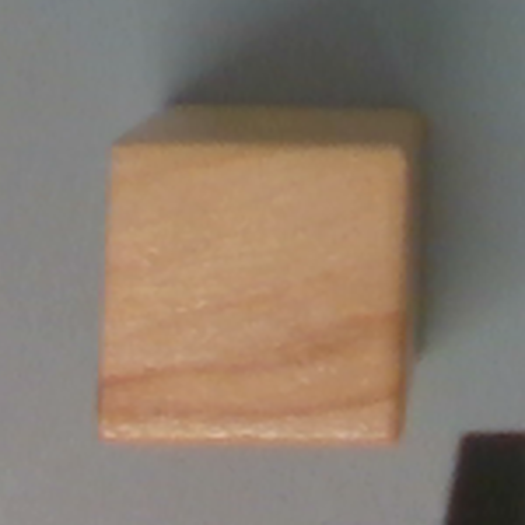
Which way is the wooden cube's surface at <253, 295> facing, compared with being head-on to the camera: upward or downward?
down
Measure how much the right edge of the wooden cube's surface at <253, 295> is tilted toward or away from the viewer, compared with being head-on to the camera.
8° toward
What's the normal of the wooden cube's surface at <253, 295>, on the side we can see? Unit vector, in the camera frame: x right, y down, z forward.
(-0.13, 0.20, -0.97)
